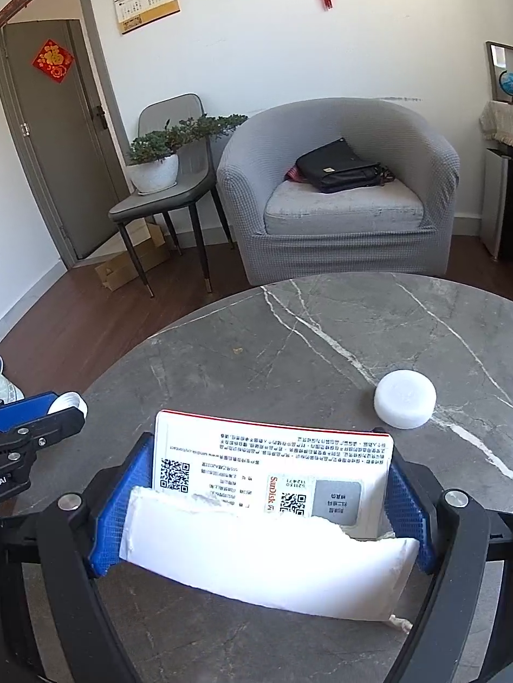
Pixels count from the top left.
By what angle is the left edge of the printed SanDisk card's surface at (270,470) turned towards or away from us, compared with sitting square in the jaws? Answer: Away by 8 degrees
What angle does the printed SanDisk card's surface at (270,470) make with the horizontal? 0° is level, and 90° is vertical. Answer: 36 degrees
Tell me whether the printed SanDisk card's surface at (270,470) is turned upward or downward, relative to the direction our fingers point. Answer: Up
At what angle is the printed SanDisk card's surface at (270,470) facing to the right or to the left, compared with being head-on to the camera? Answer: Left by 7 degrees
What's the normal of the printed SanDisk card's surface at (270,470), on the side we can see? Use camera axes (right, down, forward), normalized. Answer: (-0.16, -0.20, -0.97)
